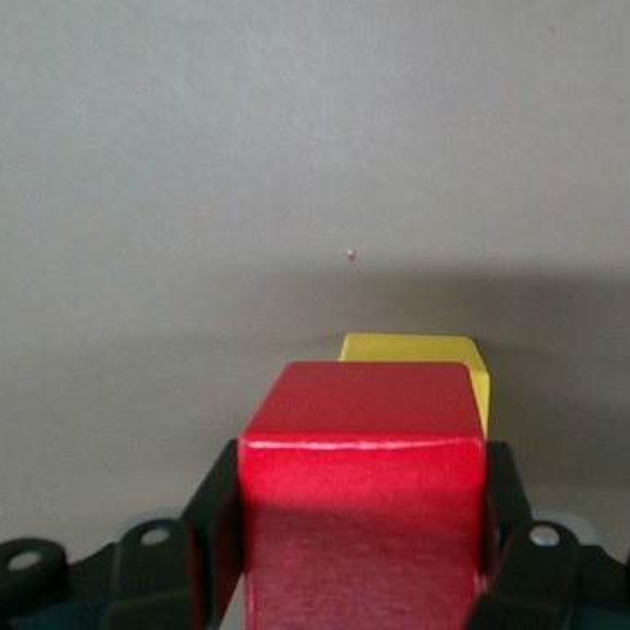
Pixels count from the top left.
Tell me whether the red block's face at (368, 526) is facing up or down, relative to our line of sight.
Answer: down
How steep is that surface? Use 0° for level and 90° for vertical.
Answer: 0°
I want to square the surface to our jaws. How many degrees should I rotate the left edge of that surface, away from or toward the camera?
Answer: turn it away from the camera by 2°
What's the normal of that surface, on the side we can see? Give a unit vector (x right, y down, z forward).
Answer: x=-0.11, y=0.21, z=-0.97
